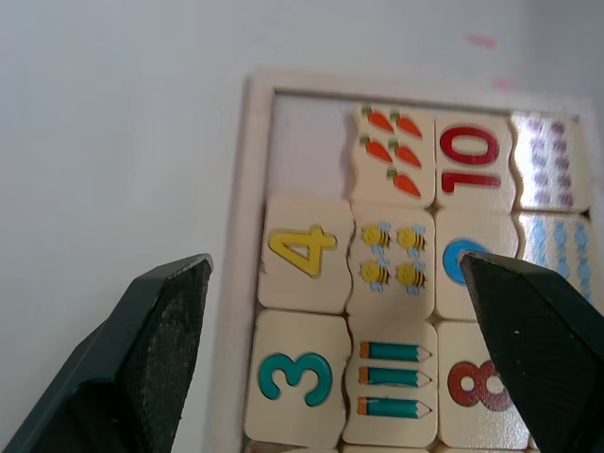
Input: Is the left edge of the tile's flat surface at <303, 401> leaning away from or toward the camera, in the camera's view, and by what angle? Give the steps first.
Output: Normal (right, down, forward): x=0.00, y=-0.26, z=-0.97
Result: 0°
